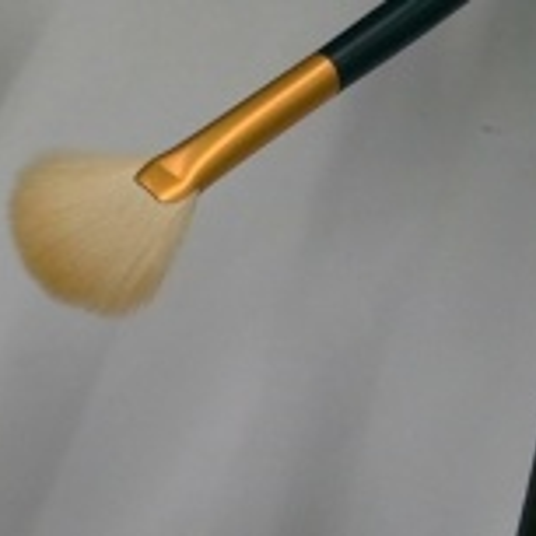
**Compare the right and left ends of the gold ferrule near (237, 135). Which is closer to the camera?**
The left end.

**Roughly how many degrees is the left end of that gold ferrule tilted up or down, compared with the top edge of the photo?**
Down by 35°.

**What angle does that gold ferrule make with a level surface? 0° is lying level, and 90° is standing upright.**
4°.

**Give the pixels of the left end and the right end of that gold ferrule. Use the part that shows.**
(148, 197) and (334, 67)

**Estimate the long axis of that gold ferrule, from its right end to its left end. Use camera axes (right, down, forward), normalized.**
x=-0.72, y=0.53, z=-0.44

